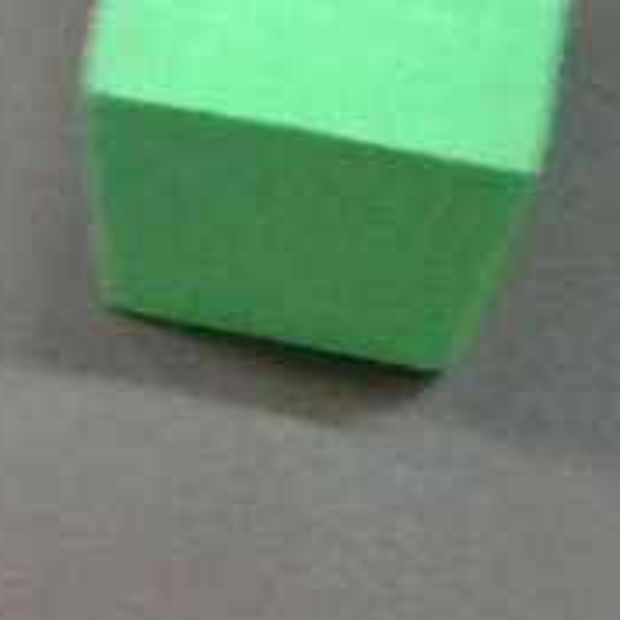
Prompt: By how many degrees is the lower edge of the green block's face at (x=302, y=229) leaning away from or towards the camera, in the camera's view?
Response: Away by 60°.

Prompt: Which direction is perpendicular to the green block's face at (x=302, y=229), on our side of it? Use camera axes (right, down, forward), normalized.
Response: x=-0.21, y=0.87, z=-0.45

